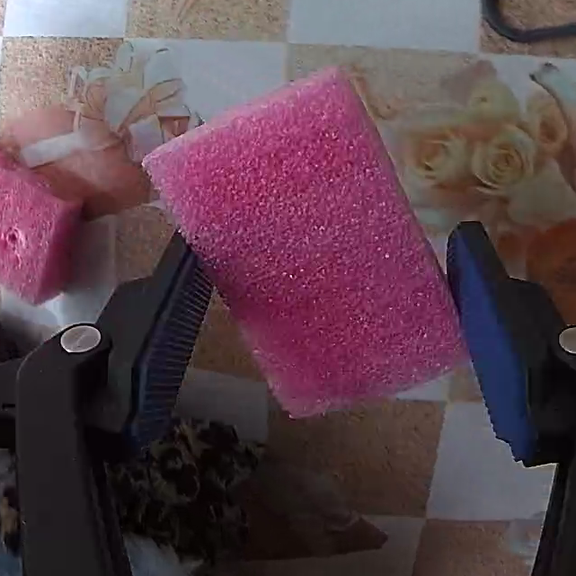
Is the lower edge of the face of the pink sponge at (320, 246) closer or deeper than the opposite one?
Deeper

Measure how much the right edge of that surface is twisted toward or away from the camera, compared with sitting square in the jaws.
Toward by 4°

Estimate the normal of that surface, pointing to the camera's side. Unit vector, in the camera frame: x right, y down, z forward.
x=-0.14, y=0.41, z=-0.90

